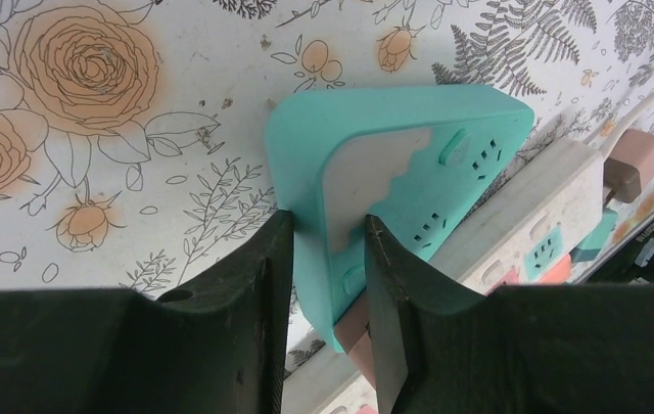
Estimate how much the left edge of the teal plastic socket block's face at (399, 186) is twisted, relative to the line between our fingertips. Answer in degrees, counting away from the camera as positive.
-35
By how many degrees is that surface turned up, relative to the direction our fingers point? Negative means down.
14
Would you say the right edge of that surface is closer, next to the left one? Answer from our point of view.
No.
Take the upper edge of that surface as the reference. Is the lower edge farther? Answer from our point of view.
Yes.
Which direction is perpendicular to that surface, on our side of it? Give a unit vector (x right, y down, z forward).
[0.56, 0.54, -0.62]
